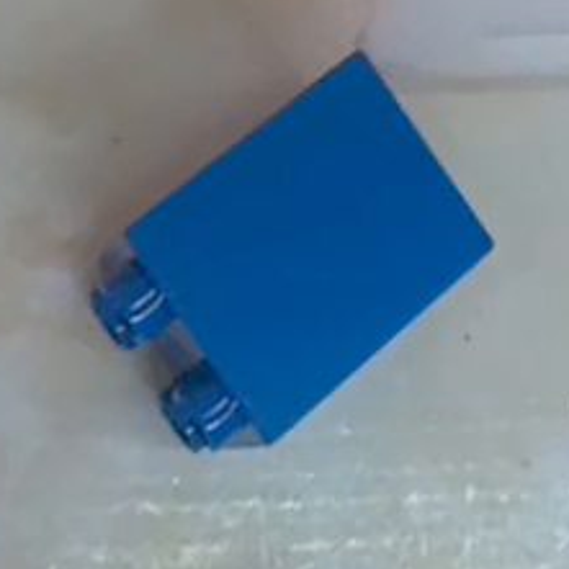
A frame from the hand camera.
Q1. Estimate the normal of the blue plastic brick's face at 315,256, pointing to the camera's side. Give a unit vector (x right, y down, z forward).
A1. [0.19, -0.08, -0.98]

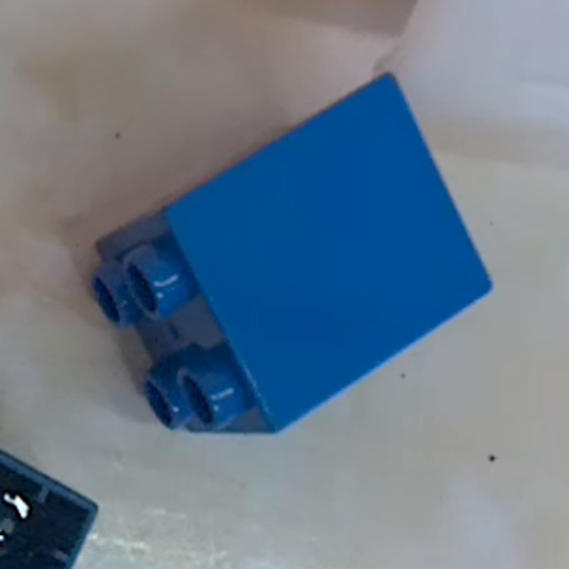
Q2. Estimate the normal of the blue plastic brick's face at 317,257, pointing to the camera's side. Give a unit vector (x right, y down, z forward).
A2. [0.41, -0.09, -0.91]

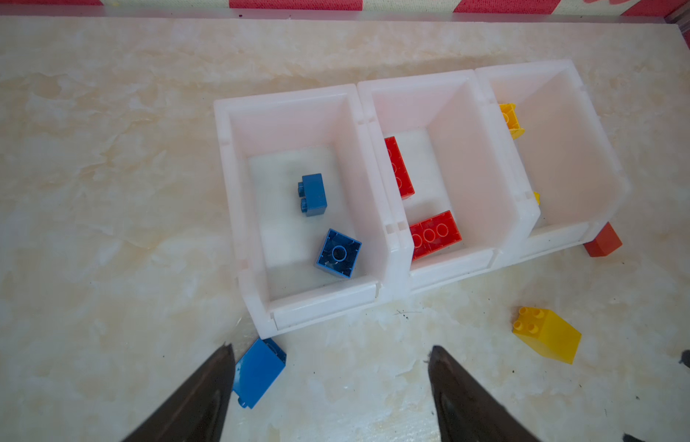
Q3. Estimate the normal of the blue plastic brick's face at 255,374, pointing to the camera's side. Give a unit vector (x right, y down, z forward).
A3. [0.19, -0.22, -0.96]

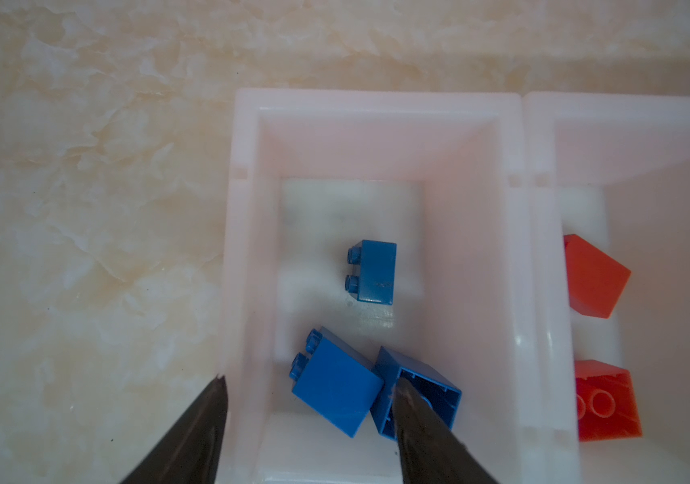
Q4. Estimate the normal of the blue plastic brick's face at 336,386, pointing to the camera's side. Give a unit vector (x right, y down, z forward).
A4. [0.10, -0.11, -0.99]

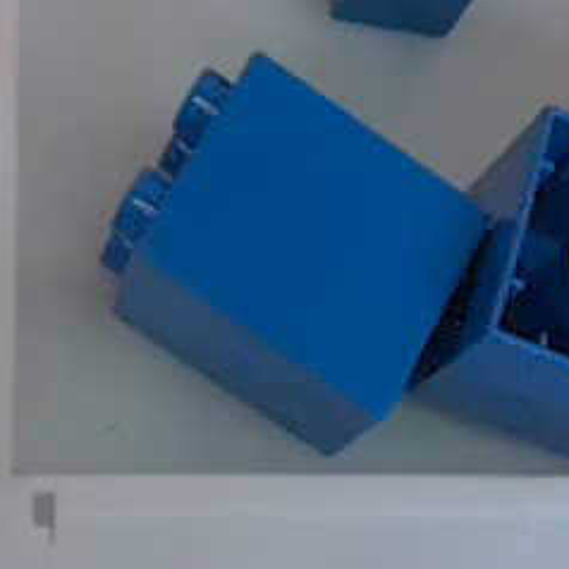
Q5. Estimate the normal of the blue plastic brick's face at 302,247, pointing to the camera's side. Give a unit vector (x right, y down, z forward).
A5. [0.19, -0.24, -0.95]

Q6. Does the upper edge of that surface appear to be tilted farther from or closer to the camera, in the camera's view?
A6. farther

